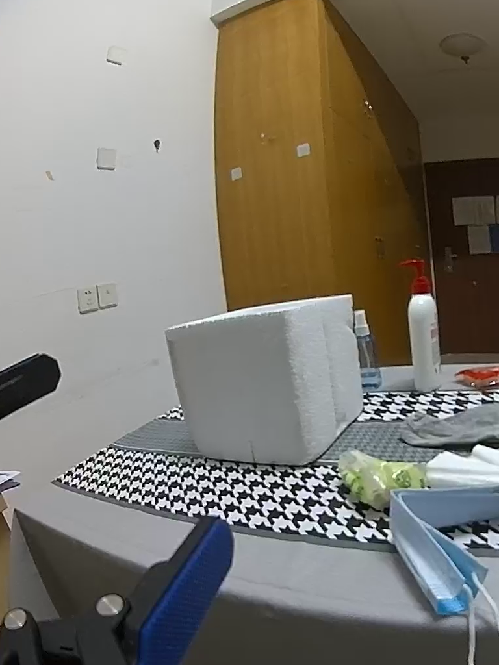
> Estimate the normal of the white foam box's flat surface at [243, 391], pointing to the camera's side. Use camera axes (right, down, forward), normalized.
(-0.56, 0.17, -0.81)
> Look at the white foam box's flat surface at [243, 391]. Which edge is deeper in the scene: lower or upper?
Lower.
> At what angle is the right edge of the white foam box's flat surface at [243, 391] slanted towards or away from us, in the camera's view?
36 degrees towards.
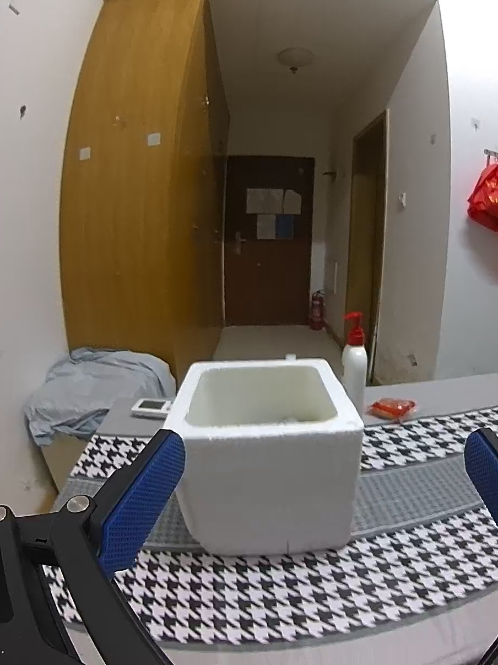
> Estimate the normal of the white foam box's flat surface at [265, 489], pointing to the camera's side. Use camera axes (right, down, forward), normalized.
(-0.01, 0.26, -0.97)
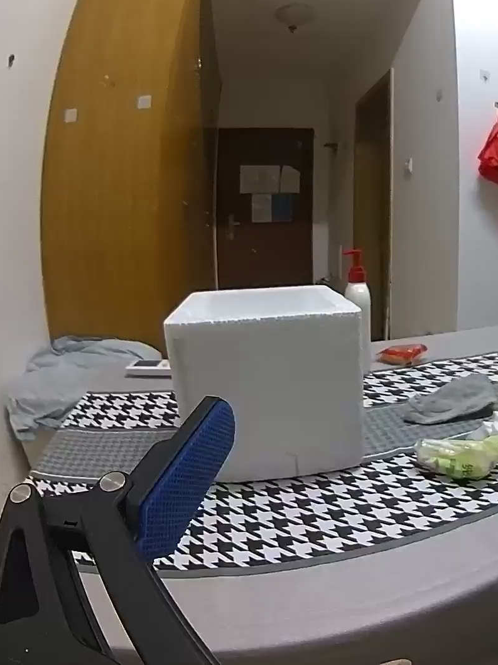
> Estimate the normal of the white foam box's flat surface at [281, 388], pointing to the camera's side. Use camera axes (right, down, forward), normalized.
(0.01, 0.24, -0.97)
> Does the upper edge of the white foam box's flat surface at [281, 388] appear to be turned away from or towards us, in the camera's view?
Towards.
